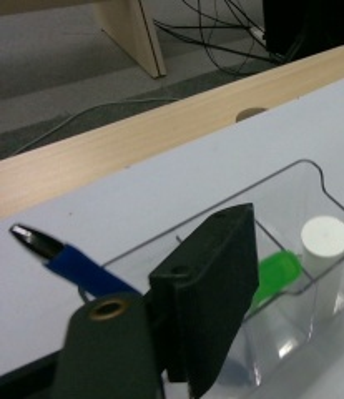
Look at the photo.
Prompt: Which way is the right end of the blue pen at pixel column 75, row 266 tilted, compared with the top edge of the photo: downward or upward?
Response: Down

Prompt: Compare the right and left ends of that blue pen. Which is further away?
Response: The right end

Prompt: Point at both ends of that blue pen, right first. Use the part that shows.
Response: column 131, row 300 and column 10, row 228

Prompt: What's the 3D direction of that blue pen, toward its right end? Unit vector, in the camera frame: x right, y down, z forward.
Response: [0.65, 0.66, 0.37]

